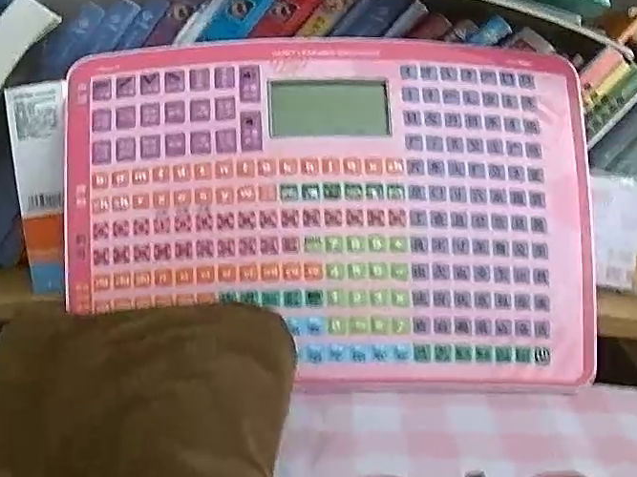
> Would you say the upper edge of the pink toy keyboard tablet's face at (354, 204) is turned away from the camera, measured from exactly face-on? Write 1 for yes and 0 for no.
1
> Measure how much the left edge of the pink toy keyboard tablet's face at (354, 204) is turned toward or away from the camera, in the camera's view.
Toward the camera by 5 deg
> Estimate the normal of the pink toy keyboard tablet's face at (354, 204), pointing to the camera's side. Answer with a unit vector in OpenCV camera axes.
(0.03, -0.16, -0.99)
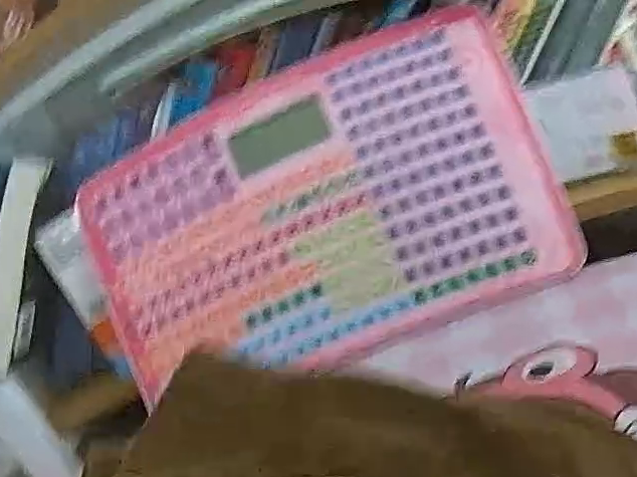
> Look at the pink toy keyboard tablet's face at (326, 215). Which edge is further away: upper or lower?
The upper edge
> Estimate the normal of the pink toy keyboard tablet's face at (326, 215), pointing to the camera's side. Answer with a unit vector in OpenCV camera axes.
(-0.26, -0.13, -0.96)
